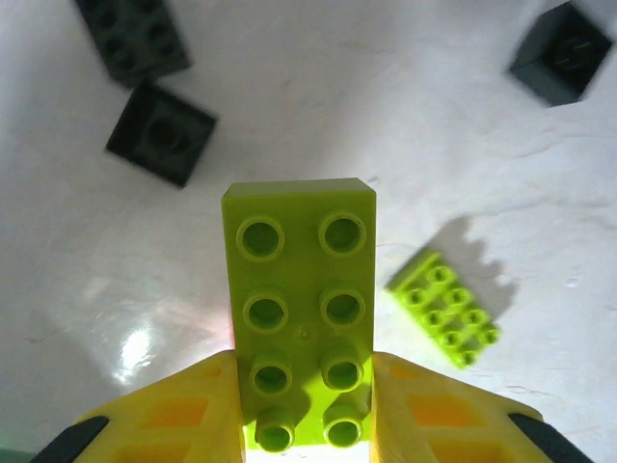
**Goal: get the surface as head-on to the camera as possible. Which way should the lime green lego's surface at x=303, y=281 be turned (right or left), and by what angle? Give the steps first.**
Normal (right, down, forward): (0.07, 0.20, -0.98)
Result: turn it left by 3°

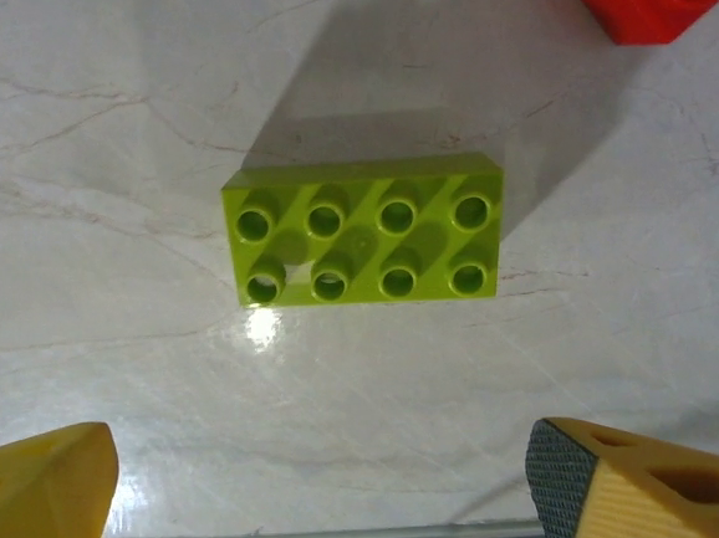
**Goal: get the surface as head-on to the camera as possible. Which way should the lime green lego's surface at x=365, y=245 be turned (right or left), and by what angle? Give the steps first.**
Normal (right, down, forward): (0.01, 0.38, -0.92)
Result: turn it left by 1°

